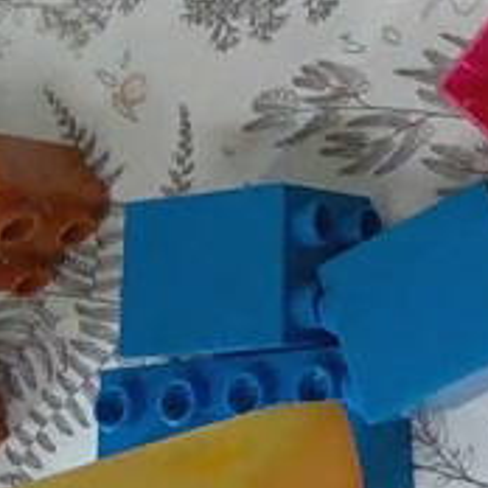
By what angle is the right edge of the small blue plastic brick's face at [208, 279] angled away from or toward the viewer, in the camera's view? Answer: Toward by 39 degrees
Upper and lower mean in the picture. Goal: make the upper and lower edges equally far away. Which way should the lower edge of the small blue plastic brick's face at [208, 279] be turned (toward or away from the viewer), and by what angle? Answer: Turn it away from the viewer by 5 degrees
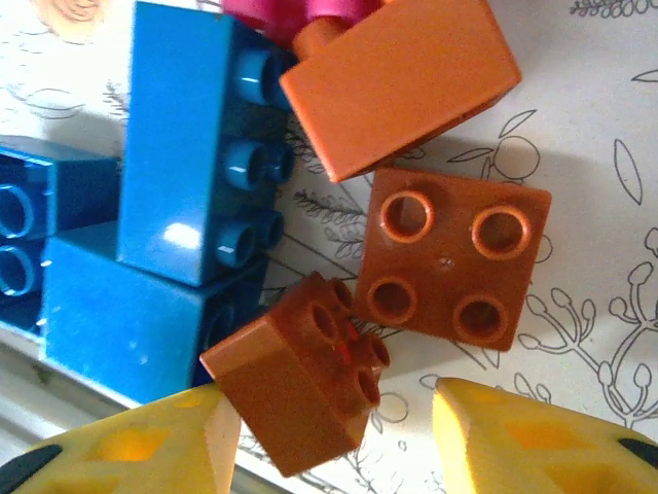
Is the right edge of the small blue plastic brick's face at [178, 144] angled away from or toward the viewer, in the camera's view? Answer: Toward
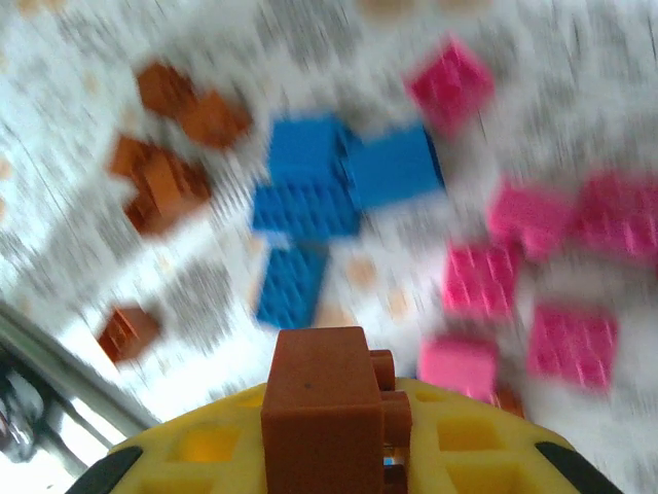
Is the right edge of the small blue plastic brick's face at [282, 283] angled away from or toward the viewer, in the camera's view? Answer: Toward
